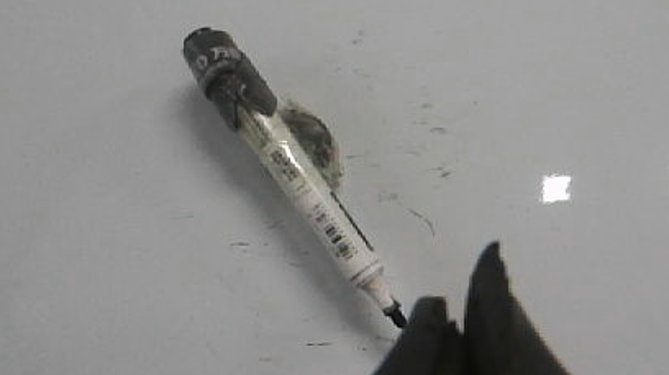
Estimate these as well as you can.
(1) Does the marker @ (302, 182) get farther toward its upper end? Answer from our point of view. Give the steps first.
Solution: Ends: upper (198, 28); lower (401, 328)
Axis, lower to upper (right, down, forward): (-0.55, -0.82, 0.14)
Result: Yes.
